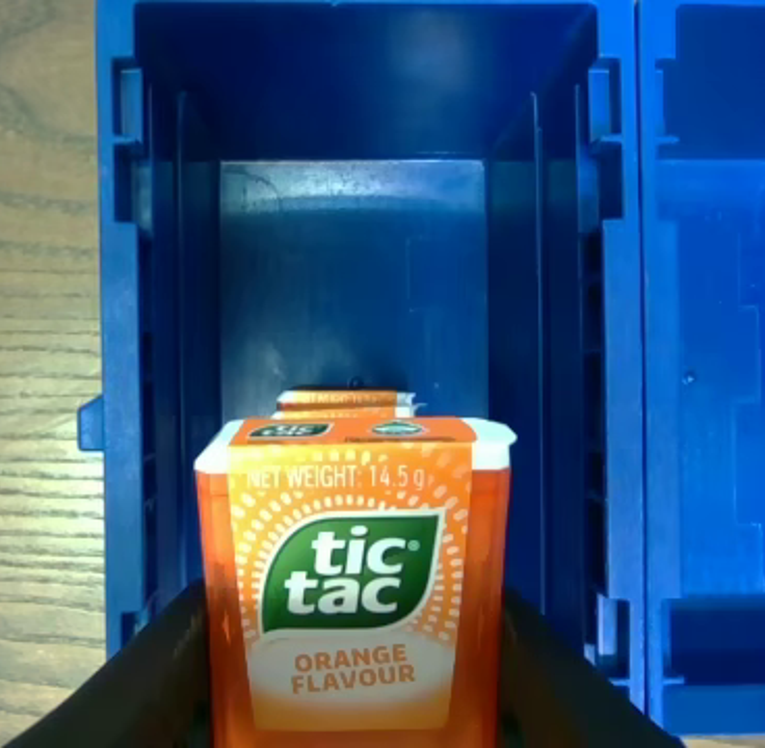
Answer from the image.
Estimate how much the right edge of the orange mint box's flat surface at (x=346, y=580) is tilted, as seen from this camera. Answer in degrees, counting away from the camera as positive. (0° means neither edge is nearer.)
1
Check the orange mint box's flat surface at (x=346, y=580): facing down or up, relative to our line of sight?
Down
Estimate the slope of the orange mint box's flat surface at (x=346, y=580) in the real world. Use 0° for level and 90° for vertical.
8 degrees
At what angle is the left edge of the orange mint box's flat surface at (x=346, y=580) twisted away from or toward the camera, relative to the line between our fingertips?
Toward by 4 degrees
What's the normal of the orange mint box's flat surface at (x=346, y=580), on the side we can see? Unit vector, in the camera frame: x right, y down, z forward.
x=0.07, y=0.11, z=-0.99
